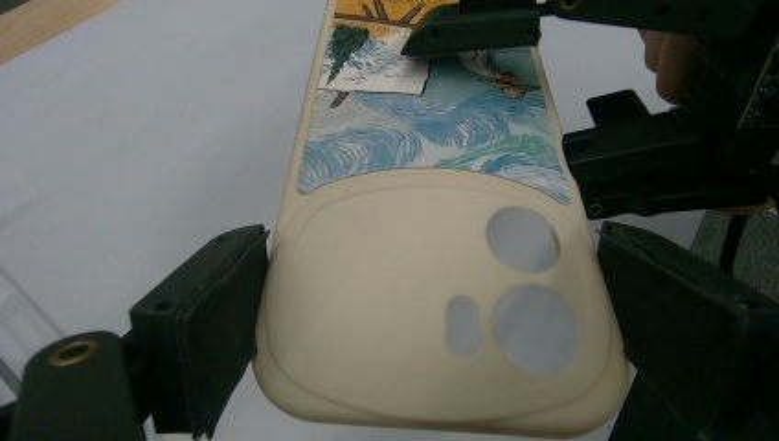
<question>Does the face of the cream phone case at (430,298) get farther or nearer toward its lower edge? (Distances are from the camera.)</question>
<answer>Nearer.</answer>
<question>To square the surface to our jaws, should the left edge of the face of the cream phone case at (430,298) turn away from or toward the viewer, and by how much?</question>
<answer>0 deg.</answer>
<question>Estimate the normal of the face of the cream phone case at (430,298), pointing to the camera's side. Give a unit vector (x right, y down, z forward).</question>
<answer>(-0.01, -0.39, -0.92)</answer>
